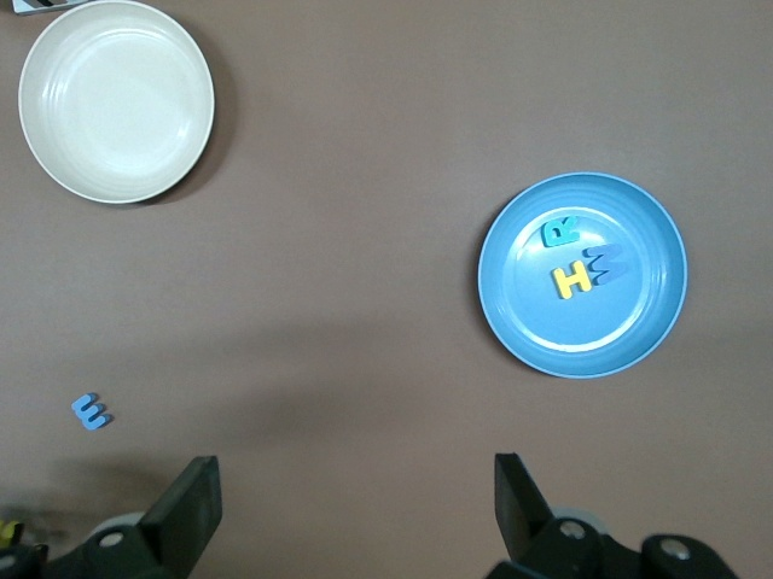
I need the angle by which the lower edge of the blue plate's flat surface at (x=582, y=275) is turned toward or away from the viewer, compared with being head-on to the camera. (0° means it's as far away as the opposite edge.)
1 degree away from the viewer
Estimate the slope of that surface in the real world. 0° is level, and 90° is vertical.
0 degrees
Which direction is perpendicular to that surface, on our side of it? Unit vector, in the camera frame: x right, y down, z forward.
[-0.06, 0.04, -1.00]
